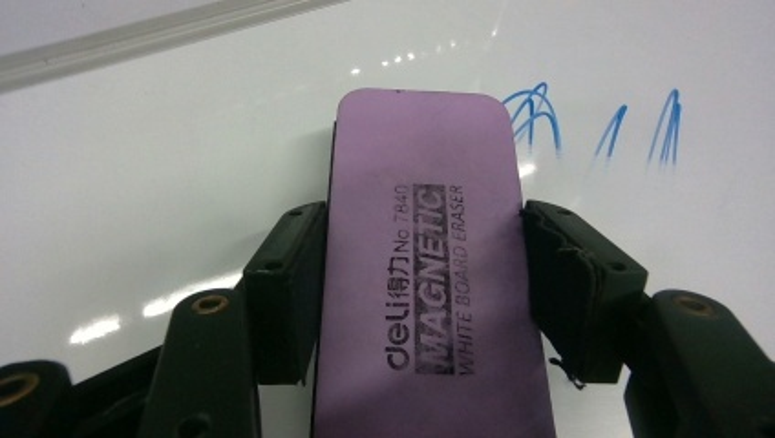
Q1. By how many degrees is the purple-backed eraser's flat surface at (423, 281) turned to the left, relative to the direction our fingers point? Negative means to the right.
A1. -3

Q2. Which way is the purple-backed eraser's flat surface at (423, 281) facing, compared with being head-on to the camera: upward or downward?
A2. up

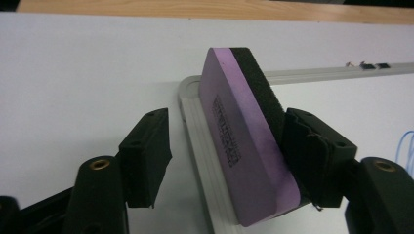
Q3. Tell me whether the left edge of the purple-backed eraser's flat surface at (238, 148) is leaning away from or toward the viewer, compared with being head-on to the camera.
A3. away

